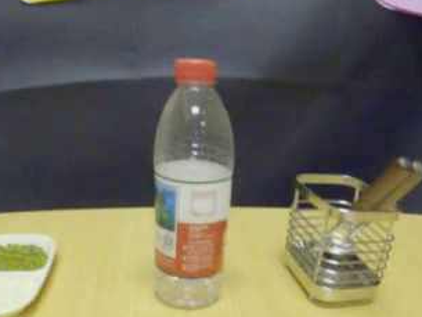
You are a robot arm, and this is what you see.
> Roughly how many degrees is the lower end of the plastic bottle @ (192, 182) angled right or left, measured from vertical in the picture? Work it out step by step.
Ends: lower (186, 307); upper (192, 59)
Result: 1° left
